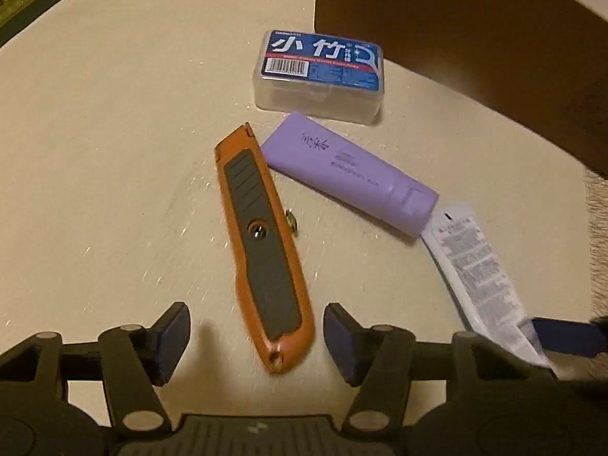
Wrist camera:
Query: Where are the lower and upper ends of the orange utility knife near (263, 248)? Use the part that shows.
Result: (292, 370) and (234, 126)
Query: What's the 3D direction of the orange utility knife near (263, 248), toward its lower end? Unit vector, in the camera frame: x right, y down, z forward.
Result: [0.26, 0.88, -0.40]
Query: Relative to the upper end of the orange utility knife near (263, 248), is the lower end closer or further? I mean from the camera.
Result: Closer
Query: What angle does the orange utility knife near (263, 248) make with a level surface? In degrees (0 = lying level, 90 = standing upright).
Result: 2 deg
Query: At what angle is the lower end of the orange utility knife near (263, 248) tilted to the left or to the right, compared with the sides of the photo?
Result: 13 deg right
